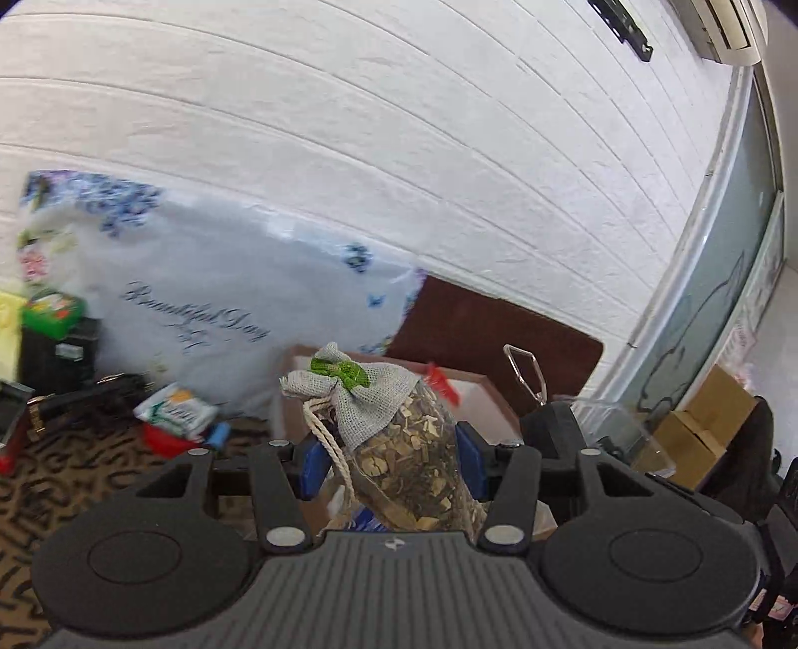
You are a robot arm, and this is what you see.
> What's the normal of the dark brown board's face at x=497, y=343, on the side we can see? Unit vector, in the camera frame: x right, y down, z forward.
[0.38, 0.46, -0.81]
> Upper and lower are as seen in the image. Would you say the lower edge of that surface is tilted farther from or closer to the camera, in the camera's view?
Farther
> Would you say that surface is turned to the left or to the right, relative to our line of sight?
Right
